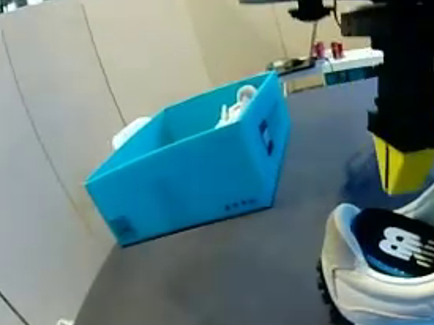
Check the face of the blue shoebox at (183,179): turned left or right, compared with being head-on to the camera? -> Left
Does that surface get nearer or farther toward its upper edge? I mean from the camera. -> Nearer
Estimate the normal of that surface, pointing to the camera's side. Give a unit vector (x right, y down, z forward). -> (-0.23, 0.46, -0.86)
